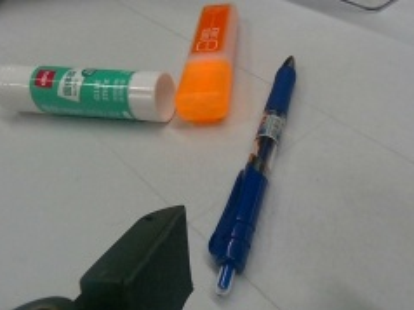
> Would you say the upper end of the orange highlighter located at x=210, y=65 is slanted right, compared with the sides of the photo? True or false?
true
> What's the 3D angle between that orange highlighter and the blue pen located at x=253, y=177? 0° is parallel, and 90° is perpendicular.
11°
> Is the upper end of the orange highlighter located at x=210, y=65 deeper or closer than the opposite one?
deeper
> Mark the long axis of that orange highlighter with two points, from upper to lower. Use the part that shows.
x=224, y=1 and x=196, y=123
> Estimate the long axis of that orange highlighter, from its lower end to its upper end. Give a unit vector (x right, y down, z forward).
(0.14, -0.71, 0.70)
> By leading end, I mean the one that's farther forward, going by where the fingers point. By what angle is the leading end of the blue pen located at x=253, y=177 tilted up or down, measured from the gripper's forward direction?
37° up
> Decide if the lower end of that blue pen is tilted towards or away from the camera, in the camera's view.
towards the camera
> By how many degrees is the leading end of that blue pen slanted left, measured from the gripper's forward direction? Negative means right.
-14
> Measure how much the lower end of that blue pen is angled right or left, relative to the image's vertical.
18° left
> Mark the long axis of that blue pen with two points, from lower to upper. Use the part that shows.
x=216, y=294 and x=293, y=57
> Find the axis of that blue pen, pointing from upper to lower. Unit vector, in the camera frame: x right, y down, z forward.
(-0.32, 0.72, -0.62)
